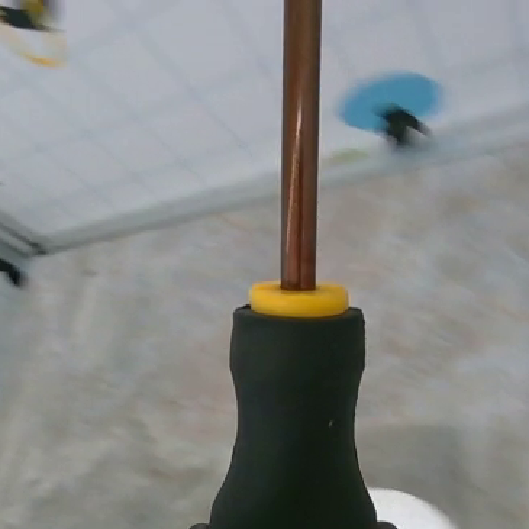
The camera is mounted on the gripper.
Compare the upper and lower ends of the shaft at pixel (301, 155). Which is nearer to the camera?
Lower.

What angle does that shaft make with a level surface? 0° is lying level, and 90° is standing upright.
21°.

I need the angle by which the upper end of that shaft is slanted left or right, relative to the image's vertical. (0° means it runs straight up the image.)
1° right.

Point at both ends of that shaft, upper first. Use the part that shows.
(304, 0) and (298, 290)

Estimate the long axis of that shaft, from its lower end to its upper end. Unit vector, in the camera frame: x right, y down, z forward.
x=0.02, y=-0.99, z=0.15

